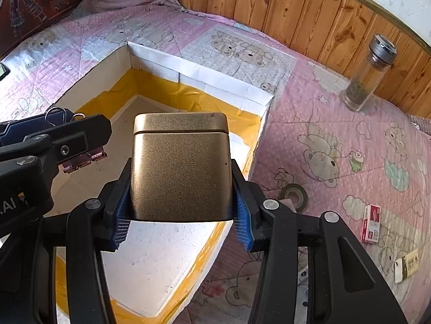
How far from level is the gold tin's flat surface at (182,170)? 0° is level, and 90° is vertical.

15°

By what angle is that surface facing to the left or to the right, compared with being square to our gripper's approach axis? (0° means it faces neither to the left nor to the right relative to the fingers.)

left by 4°

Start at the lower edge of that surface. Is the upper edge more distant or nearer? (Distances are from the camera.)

more distant

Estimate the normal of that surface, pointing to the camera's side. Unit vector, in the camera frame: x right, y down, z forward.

(0.10, -0.19, -0.98)

